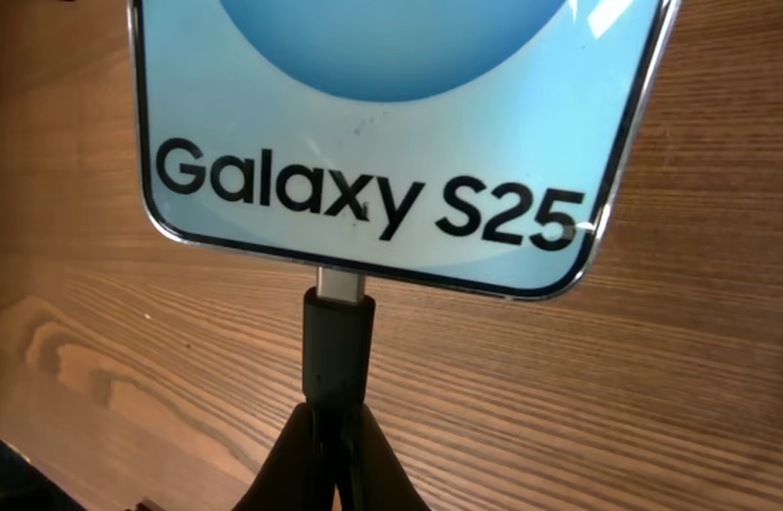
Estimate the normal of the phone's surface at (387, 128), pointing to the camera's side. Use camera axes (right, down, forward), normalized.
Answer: [-0.08, 0.30, -0.95]
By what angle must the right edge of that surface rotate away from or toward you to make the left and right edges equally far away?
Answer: turn it away from me by 5 degrees
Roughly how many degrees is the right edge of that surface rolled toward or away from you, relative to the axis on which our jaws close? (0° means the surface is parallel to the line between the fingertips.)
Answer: toward me by 11 degrees
